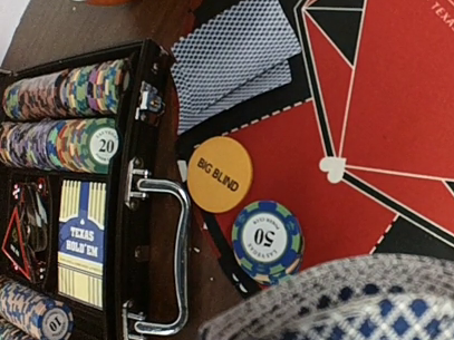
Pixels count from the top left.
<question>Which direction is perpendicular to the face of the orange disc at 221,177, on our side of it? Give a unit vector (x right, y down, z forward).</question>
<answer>x=-0.47, y=-0.16, z=-0.87</answer>
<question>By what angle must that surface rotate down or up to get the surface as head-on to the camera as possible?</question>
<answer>turn it down by 9 degrees</answer>
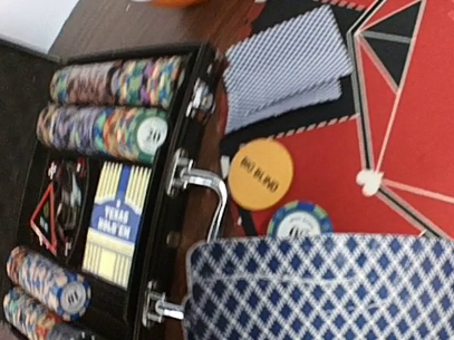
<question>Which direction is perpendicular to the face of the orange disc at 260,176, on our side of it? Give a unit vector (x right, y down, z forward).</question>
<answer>x=-0.49, y=-0.25, z=-0.83</answer>
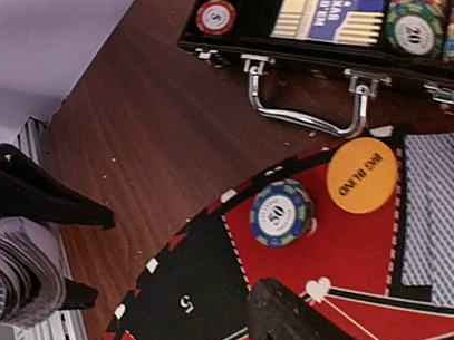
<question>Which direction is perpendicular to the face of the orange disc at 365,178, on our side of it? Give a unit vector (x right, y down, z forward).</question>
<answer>x=-0.57, y=-0.24, z=-0.79</answer>
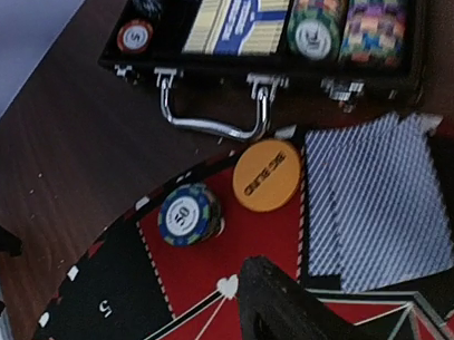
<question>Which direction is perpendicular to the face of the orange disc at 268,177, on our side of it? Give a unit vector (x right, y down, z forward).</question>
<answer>x=-0.48, y=-0.27, z=-0.83</answer>
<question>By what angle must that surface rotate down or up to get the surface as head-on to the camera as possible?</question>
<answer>turn it down by 16 degrees</answer>
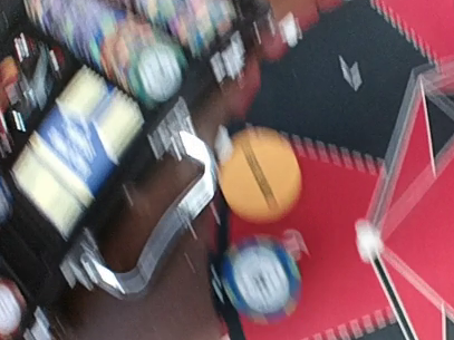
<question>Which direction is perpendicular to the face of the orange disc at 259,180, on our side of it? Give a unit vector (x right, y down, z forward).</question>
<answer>x=-0.18, y=-0.27, z=-0.95</answer>
